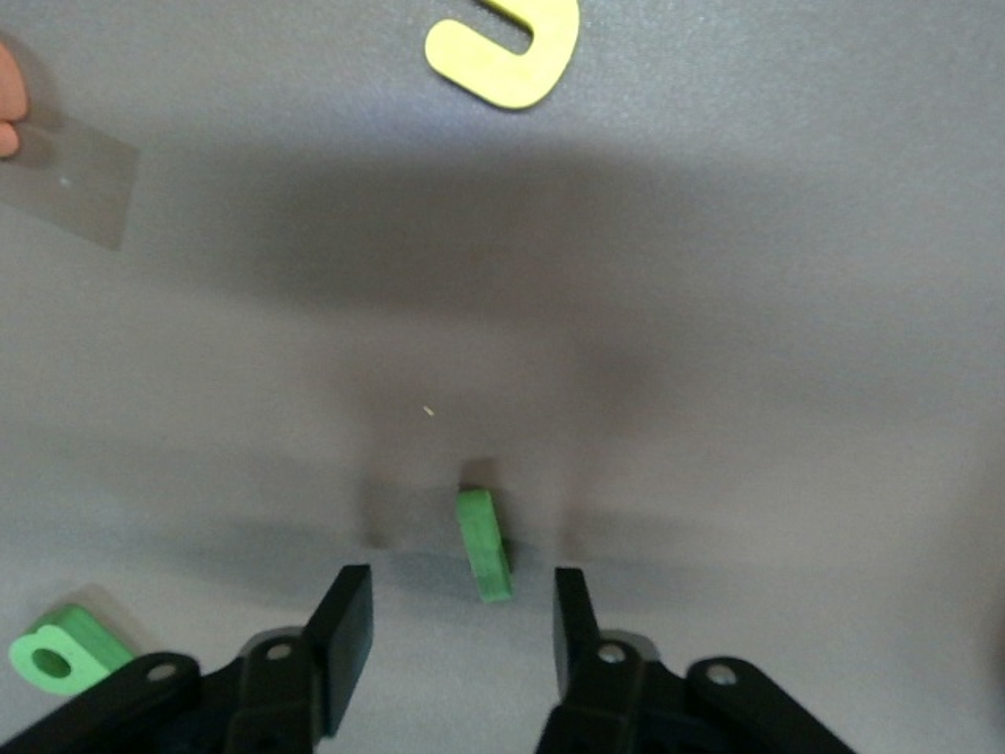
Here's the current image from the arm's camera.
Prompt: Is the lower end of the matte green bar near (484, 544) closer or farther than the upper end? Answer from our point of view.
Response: Farther.

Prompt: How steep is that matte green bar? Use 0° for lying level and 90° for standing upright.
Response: 3 degrees.

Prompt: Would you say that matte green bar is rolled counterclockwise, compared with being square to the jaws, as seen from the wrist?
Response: Yes.

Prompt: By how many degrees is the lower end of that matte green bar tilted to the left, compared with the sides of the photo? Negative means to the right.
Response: -14

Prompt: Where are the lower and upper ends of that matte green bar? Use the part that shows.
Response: (499, 602) and (469, 488)

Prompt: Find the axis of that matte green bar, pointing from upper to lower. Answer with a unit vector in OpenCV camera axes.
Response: [0.21, 0.93, 0.31]

